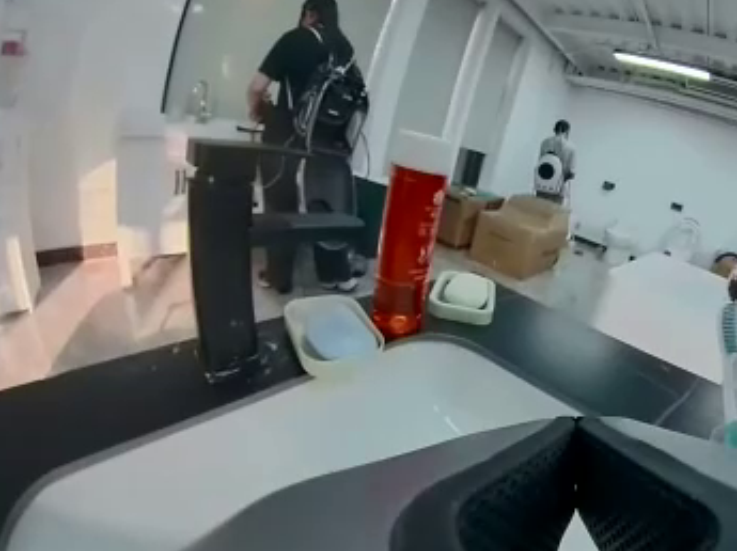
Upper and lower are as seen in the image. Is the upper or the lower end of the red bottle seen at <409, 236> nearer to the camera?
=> Upper.
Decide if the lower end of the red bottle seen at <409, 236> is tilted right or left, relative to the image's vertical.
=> Left.
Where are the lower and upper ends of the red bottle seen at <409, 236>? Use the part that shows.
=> <395, 339> and <430, 136>
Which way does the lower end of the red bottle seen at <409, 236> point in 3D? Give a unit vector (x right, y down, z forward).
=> (-0.09, 0.90, 0.42)
